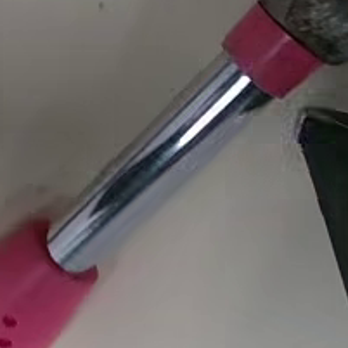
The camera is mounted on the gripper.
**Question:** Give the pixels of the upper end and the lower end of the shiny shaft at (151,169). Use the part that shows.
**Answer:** (245,72) and (58,264)

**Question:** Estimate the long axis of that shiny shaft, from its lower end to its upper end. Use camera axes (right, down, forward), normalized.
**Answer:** x=0.64, y=-0.65, z=-0.40

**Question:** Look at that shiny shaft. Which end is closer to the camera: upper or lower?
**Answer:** upper

